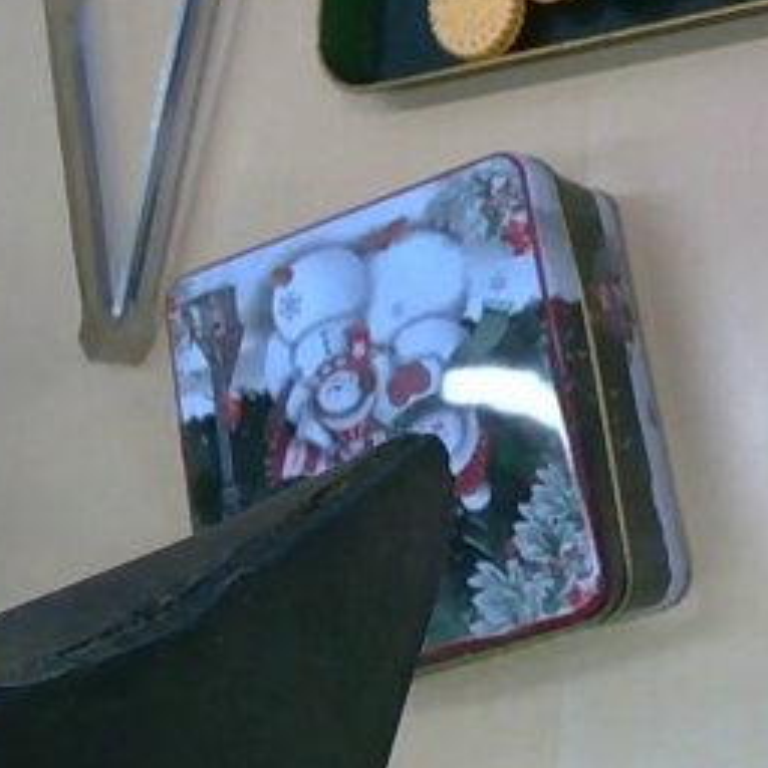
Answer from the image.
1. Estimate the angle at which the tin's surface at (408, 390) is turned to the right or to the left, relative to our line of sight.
37 degrees to the left.
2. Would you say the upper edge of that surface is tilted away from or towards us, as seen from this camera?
Away from us.
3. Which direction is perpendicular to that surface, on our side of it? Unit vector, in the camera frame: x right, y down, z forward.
[-0.62, -0.12, -0.78]
